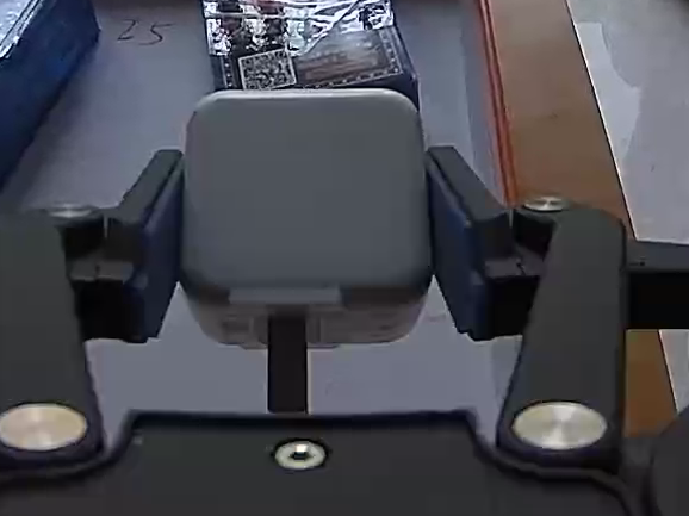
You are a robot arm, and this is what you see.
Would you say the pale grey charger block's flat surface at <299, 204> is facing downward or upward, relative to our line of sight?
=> Up
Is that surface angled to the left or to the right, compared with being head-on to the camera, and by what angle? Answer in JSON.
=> {"direction": "left", "degrees": 3}
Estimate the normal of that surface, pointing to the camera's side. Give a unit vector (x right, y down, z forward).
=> x=0.00, y=-0.24, z=-0.97
